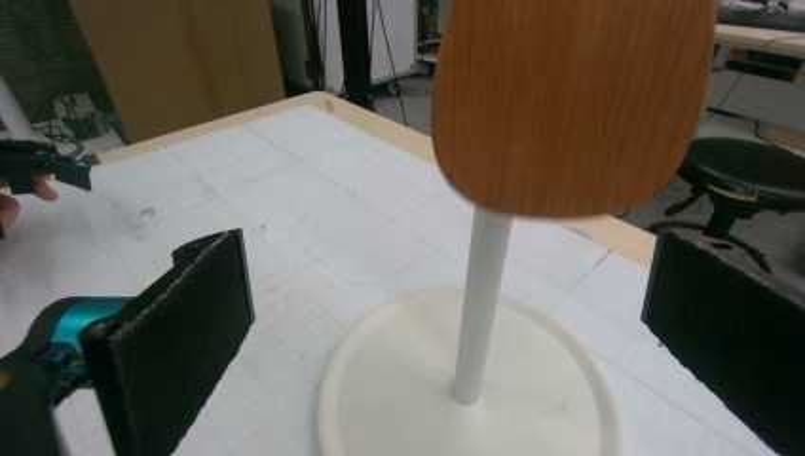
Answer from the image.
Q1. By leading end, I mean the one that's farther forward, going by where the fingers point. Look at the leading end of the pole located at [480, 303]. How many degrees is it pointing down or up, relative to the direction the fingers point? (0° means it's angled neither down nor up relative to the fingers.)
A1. 72 deg down

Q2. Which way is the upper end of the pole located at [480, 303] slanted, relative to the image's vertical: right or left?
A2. right

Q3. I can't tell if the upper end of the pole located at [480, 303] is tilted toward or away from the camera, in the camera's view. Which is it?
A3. toward

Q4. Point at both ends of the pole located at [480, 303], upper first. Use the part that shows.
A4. [494, 208] and [464, 404]

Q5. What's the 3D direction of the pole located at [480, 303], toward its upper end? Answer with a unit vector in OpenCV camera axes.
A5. (0.00, -0.81, -0.58)

